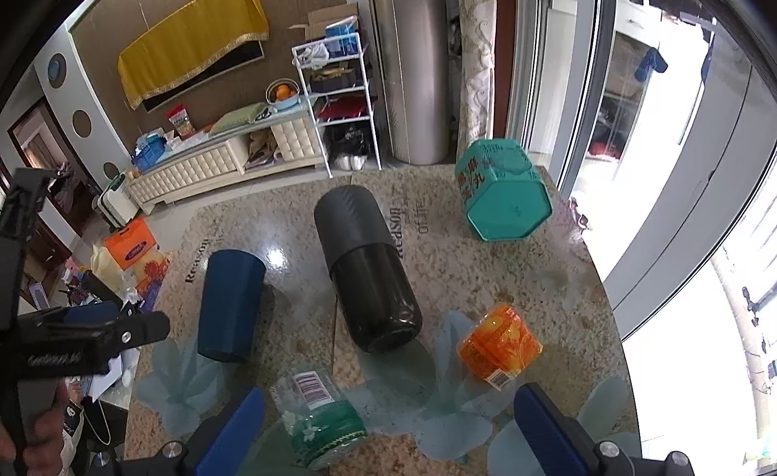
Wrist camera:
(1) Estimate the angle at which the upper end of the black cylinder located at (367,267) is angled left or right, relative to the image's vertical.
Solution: 19 degrees left
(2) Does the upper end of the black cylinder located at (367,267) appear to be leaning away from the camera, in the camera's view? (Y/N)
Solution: Y
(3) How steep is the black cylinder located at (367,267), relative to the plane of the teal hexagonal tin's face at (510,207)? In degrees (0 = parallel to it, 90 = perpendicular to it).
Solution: 73 degrees
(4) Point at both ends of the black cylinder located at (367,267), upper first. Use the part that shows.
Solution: (340,185) and (395,350)
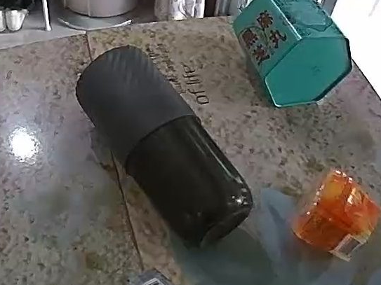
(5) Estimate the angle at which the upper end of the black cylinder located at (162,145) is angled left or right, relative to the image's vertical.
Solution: 38 degrees left
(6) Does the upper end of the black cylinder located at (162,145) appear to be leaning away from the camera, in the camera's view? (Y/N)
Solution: Y
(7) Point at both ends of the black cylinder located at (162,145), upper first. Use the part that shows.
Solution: (95,58) and (230,233)
